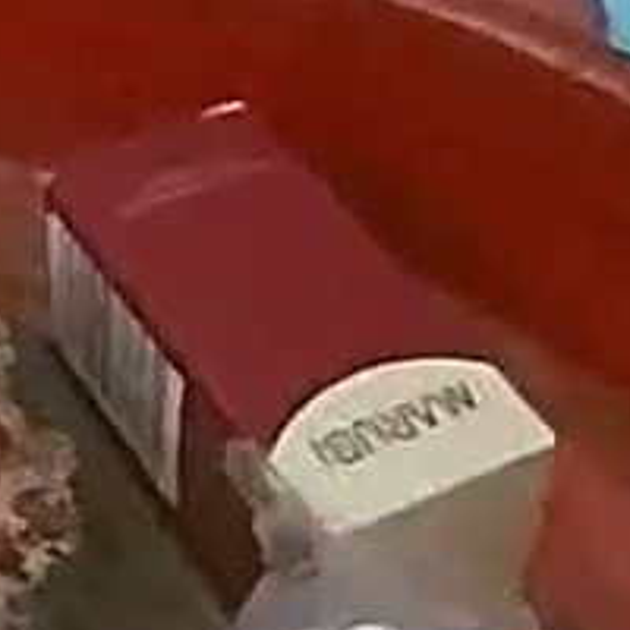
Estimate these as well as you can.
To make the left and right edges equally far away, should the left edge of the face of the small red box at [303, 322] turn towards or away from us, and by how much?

Turn it 3° away from us

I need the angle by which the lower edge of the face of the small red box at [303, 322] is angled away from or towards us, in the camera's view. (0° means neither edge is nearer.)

46° towards

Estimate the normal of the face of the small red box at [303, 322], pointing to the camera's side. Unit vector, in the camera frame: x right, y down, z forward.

[0.05, -0.72, -0.69]

